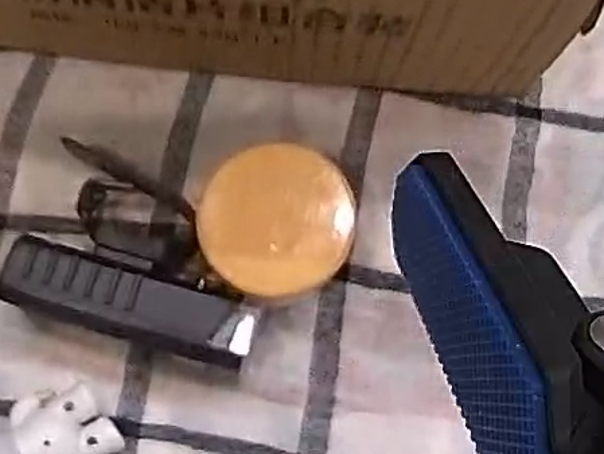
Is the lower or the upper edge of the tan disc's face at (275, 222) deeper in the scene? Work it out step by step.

Normal (right, down, forward): (0.03, -0.15, -0.99)
Result: the upper edge

